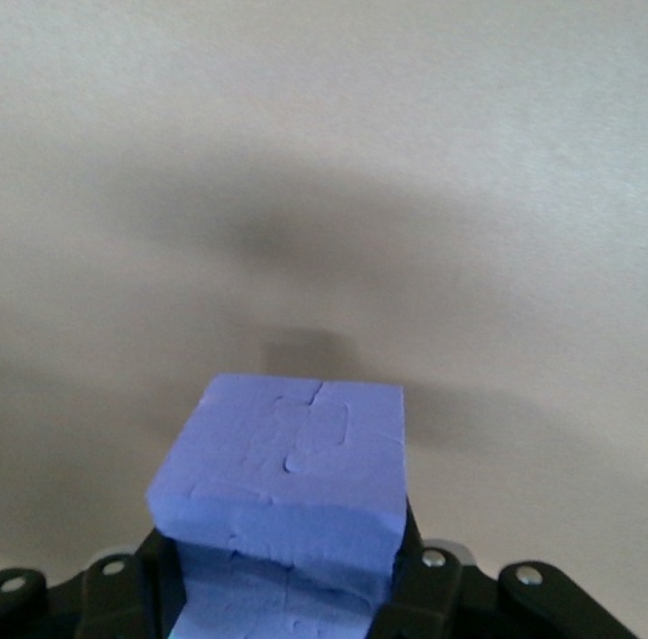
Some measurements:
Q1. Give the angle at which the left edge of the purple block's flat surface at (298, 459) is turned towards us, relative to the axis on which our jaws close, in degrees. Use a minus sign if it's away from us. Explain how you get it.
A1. Normal (right, down, forward): (-0.01, -0.92, -0.39)
Line between the fingertips: (1.00, -0.01, 0.00)
Result: 0

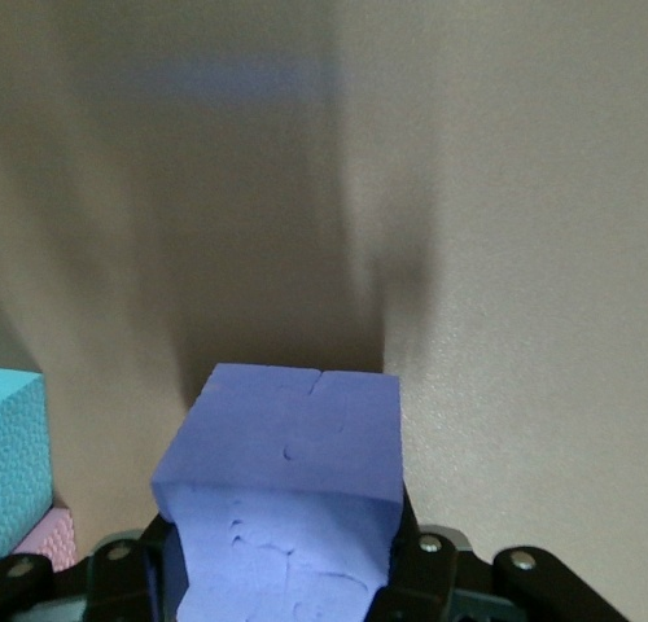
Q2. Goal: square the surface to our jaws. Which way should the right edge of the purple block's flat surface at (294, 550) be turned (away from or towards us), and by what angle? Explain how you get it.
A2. Normal (right, down, forward): (-0.11, 0.34, -0.93)
Line between the fingertips: (1.00, -0.01, 0.00)
Result: turn it 7 deg away from us

